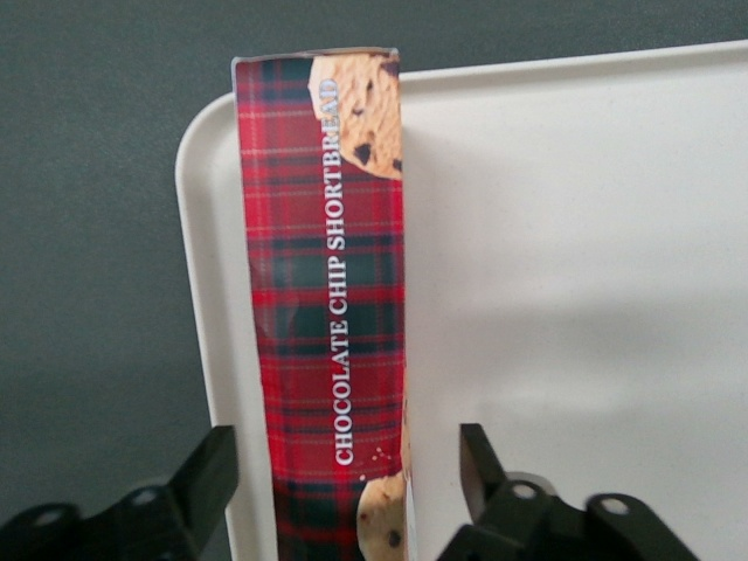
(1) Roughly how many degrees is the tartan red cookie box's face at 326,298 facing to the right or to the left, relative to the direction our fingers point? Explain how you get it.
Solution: Normal (right, down, forward): [0.00, 0.10, -1.00]
Fingers: [0.00, -0.15, 0.99]
Result: 0 degrees
